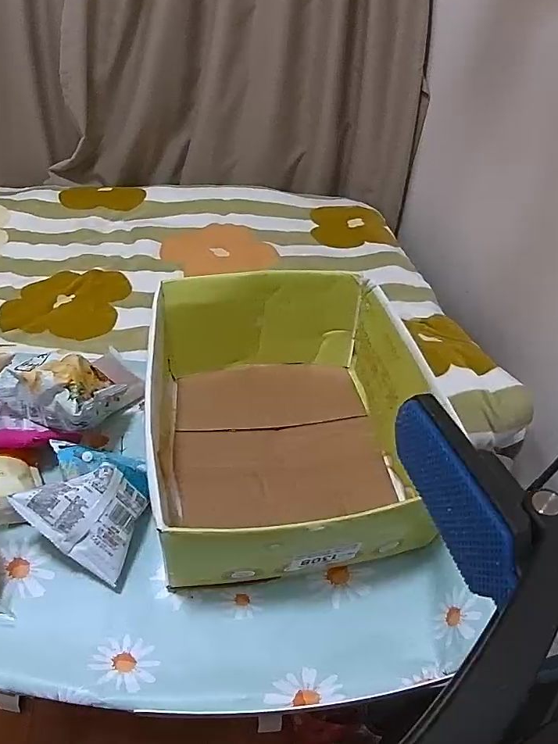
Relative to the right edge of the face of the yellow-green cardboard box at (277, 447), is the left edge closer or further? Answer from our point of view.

Closer

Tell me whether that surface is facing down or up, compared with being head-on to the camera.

Up

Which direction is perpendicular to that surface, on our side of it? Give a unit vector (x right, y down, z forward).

(0.13, -0.73, -0.67)

